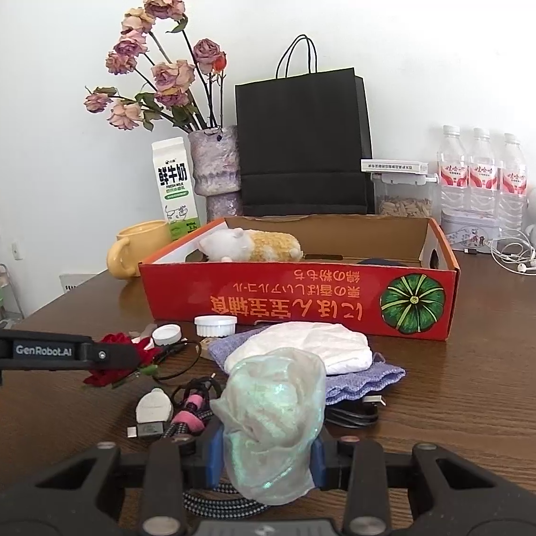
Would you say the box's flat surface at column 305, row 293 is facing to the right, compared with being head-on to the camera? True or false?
false
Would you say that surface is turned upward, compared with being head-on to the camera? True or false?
false
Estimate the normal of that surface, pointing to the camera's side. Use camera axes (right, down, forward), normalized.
[-0.31, 0.38, -0.87]
